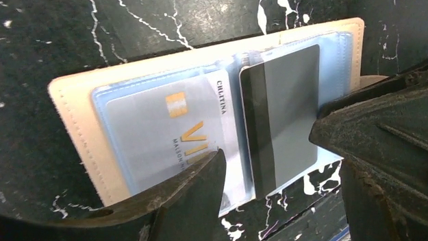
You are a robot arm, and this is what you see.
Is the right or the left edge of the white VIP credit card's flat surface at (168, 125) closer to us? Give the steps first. Normal (right, down, forward): x=0.36, y=0.40, z=-0.84
Result: left
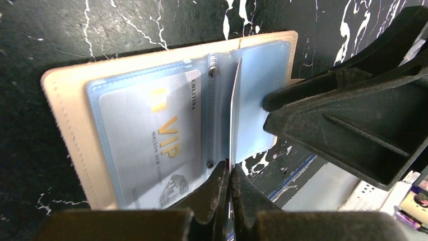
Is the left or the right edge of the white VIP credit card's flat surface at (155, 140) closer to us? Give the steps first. Normal (right, down, forward): x=0.65, y=0.40, z=-0.64
Result: left
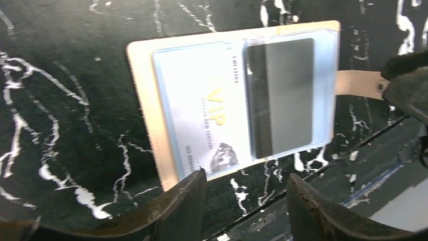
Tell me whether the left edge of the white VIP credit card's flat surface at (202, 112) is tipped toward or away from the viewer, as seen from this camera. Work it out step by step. Normal (right, down, forward): x=0.36, y=0.27, z=-0.89
Result: toward
